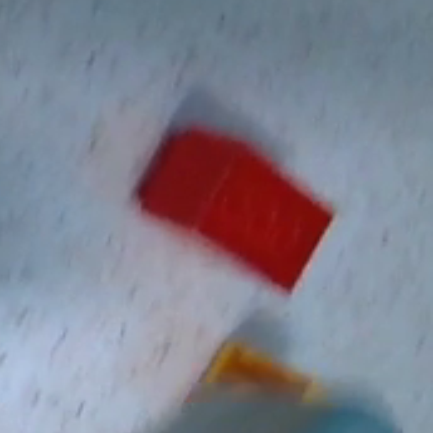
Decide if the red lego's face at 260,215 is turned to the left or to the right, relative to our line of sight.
Right
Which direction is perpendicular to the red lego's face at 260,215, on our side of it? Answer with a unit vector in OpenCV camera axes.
[0.79, 0.28, -0.54]
